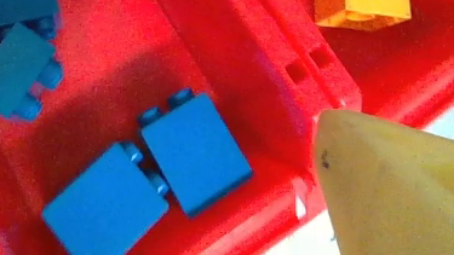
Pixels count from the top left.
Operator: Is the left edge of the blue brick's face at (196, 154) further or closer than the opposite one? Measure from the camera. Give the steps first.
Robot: Normal (right, down, forward): x=0.28, y=-0.01, z=-0.96
Result: Closer
